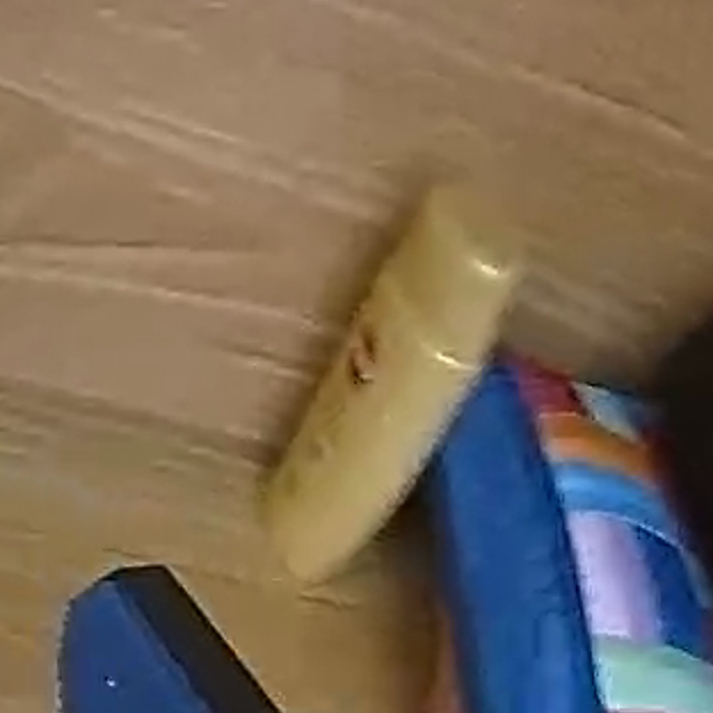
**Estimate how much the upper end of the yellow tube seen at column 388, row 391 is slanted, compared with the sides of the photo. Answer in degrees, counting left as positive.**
-28

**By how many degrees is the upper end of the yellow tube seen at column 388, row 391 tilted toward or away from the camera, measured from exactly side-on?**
Toward by 29 degrees.

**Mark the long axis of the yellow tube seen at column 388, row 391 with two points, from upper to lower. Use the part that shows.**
column 481, row 200 and column 283, row 575

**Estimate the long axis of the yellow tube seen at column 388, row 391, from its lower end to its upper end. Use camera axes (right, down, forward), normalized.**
(0.41, -0.78, -0.46)

